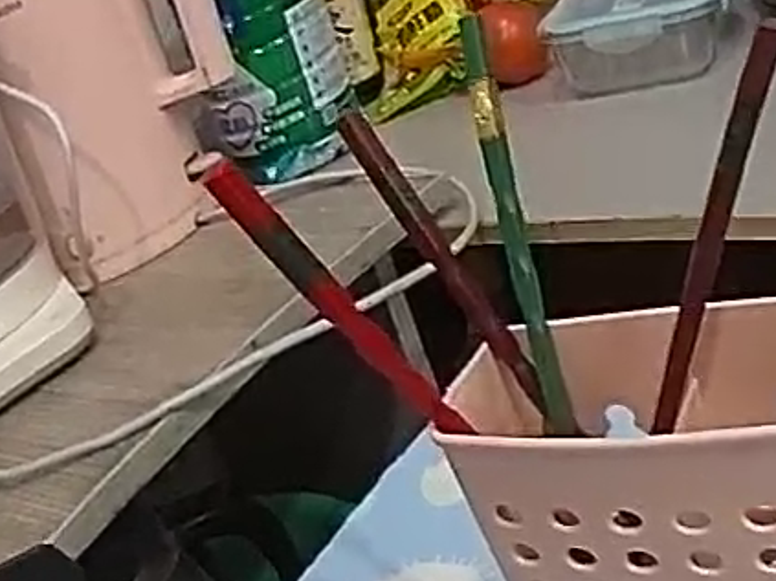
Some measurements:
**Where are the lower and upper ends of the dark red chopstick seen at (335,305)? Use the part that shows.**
(465,441) and (211,165)

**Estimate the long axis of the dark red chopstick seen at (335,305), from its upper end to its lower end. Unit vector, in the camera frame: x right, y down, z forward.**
[0.61, 0.65, 0.46]

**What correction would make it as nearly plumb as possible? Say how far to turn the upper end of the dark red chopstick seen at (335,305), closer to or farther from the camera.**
turn it 7 degrees farther from the camera

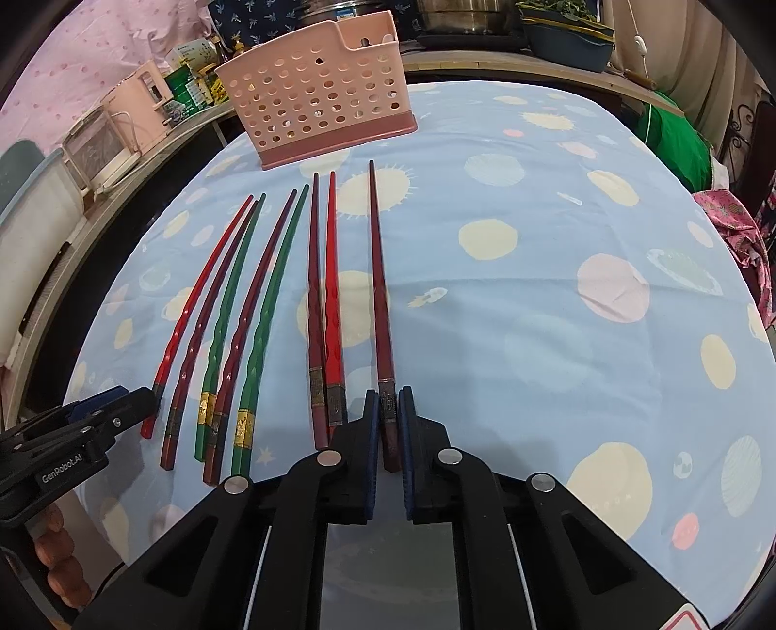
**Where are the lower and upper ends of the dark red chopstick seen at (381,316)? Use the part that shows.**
(393,471) and (370,160)

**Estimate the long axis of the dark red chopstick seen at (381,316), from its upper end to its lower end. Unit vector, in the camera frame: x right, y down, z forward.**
[0.07, 0.82, -0.57]

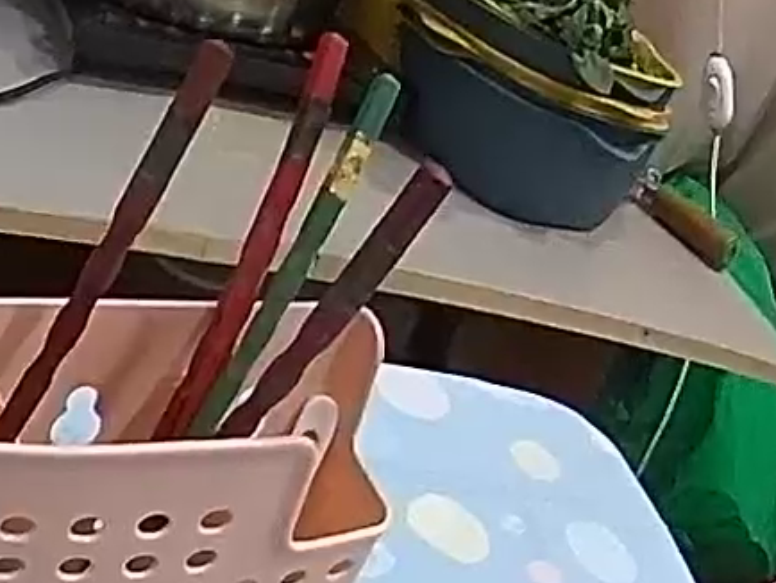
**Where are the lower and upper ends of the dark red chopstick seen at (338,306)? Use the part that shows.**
(227,439) and (442,168)

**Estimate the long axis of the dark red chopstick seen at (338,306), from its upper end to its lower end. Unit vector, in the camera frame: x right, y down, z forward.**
[-0.63, 0.71, 0.33]

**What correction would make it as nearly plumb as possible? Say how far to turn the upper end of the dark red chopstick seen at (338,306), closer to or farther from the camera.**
turn it 3 degrees closer to the camera

